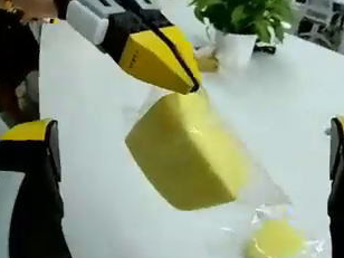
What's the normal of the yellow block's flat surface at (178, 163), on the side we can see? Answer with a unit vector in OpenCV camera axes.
x=-0.55, y=0.32, z=-0.77

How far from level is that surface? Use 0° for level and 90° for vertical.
74 degrees

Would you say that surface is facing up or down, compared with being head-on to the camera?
Down

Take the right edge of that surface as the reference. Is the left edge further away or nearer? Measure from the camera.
Further away

